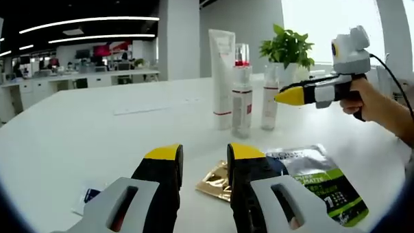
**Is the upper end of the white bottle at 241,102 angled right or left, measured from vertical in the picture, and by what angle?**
1° right

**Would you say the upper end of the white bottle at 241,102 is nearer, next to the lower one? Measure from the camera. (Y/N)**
Y

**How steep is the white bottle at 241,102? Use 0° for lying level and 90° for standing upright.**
85°

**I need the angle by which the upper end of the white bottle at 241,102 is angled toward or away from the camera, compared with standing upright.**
4° away from the camera

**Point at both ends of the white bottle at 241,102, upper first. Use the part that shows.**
241,66 and 240,137

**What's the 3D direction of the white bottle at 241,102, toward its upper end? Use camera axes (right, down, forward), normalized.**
(-0.02, -0.96, -0.29)

